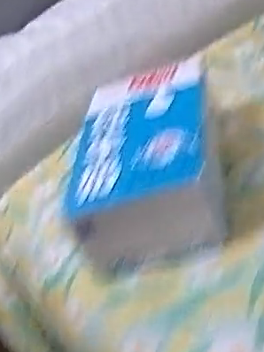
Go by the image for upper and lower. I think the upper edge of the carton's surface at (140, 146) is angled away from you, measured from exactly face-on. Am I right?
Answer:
yep
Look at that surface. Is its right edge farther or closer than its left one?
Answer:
closer
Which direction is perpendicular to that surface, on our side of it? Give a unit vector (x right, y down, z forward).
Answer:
(-0.38, -0.74, -0.56)
